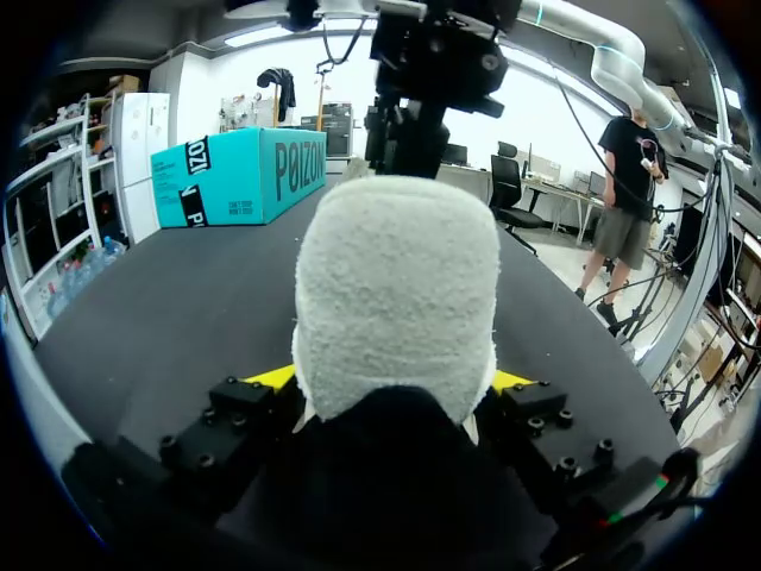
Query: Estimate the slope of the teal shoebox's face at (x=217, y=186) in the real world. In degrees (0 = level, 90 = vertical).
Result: 89°
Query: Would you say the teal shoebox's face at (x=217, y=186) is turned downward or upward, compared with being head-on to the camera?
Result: down
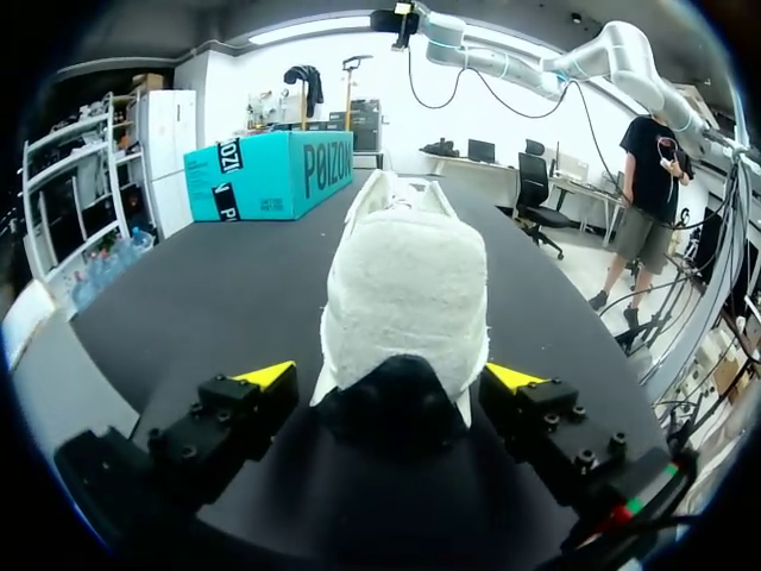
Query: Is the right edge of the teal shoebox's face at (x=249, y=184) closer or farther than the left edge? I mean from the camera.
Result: closer
